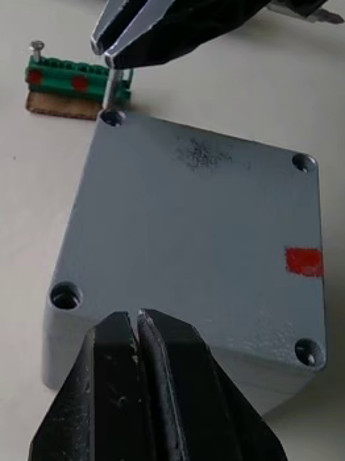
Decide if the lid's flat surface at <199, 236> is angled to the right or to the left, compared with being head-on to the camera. to the right
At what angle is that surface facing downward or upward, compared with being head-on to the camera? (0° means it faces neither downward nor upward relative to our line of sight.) 36 degrees upward
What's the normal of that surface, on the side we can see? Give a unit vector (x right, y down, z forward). [0.24, -0.57, -0.79]
